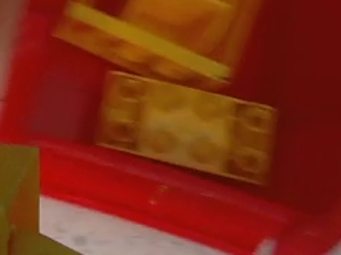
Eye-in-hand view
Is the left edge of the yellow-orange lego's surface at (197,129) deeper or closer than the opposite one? closer
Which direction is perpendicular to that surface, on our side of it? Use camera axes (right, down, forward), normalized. x=0.30, y=-0.09, z=-0.95
